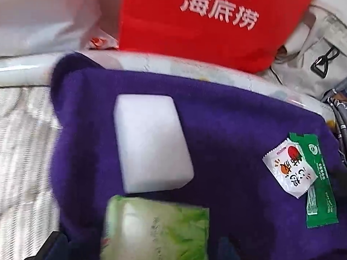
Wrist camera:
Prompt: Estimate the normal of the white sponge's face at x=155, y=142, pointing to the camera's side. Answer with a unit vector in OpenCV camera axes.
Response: [0.33, -0.54, -0.78]

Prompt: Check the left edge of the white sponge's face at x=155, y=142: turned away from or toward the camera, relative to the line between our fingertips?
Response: Toward

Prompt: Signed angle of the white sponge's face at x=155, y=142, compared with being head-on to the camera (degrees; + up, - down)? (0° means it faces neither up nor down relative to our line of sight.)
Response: 31

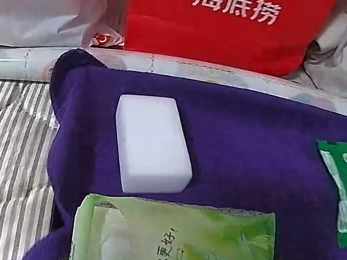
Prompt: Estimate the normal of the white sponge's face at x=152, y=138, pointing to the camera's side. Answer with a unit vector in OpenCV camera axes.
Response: [0.27, -0.61, -0.74]

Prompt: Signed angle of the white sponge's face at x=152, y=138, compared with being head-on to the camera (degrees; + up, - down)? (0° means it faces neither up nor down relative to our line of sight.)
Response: 37

